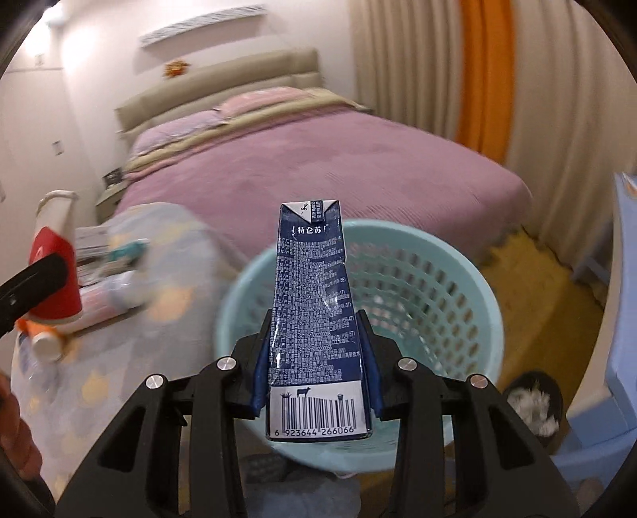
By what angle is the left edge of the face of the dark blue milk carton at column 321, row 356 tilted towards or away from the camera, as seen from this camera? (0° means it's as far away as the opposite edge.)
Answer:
away from the camera by 3°
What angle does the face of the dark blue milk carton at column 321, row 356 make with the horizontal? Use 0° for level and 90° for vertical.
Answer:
3°
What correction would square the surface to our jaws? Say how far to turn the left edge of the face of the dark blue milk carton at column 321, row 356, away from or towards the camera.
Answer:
turn it towards the camera by 3°
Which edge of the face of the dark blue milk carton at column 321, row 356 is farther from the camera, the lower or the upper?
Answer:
the upper edge
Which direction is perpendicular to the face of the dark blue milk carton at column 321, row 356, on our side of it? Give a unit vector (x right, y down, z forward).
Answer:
[-0.06, -0.72, -0.69]
